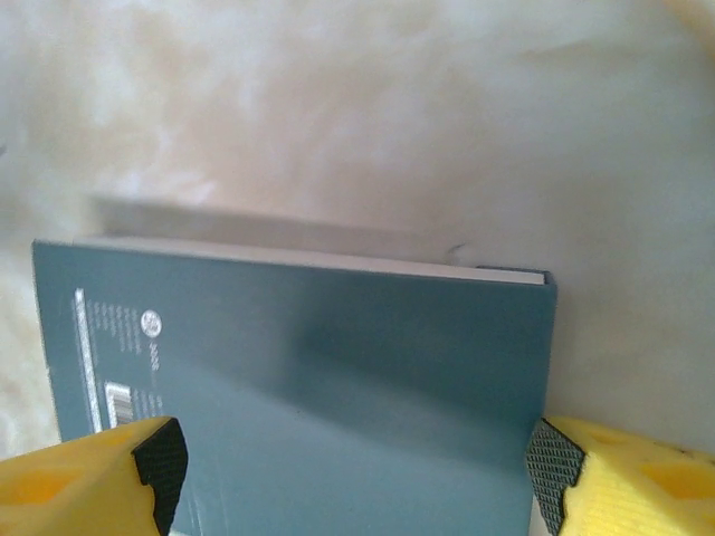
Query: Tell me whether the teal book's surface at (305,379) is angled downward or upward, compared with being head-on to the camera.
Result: down
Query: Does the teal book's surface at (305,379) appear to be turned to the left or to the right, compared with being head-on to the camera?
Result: left
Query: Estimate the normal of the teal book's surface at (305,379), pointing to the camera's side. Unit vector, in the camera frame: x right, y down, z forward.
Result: (-0.34, 0.19, -0.92)
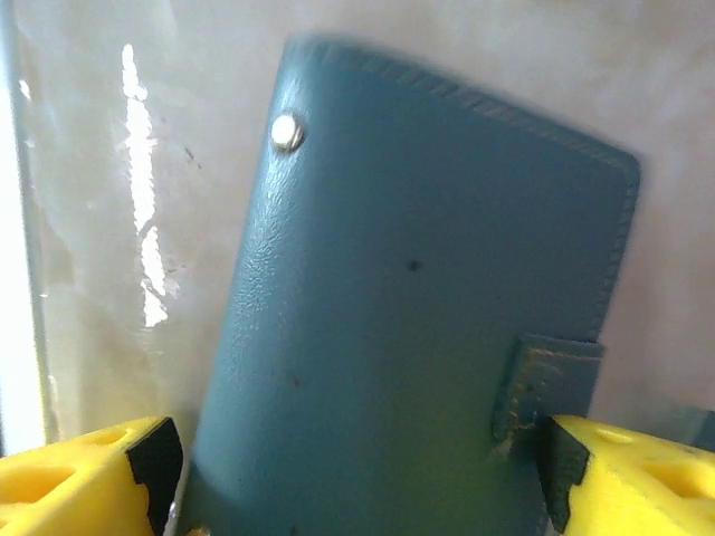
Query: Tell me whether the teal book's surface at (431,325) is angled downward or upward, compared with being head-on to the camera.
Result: down
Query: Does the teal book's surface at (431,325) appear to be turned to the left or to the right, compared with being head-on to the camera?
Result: right
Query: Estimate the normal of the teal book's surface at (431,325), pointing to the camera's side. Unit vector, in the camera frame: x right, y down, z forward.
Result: (0.32, 0.12, -0.94)
